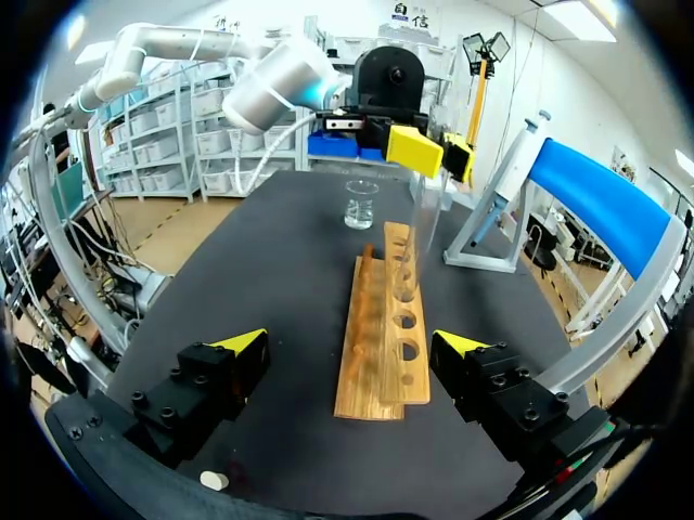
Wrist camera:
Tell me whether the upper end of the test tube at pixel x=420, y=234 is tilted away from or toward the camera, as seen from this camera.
toward the camera
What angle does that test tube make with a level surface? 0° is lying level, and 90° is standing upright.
85 degrees
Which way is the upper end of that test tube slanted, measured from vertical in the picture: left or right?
right
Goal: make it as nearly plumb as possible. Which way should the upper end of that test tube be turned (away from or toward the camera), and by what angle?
turn it toward the camera by 5 degrees
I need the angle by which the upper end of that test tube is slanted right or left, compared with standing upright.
0 degrees
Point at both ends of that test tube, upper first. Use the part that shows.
x=437, y=167 and x=399, y=301
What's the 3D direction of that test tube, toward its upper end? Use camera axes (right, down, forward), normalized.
(0.10, -0.82, -0.57)
